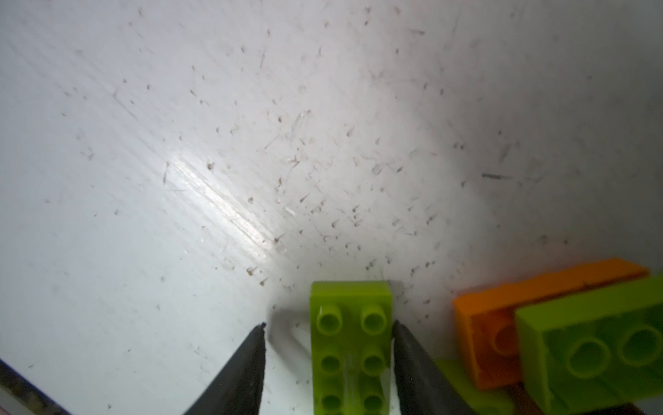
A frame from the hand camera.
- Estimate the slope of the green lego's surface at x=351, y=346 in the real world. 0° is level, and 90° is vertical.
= 4°.
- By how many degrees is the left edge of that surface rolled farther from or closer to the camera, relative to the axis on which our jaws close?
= Farther by 1°.
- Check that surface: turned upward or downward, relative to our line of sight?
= Down.
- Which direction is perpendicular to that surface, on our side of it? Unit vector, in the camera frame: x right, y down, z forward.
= [-0.01, 0.13, -0.99]
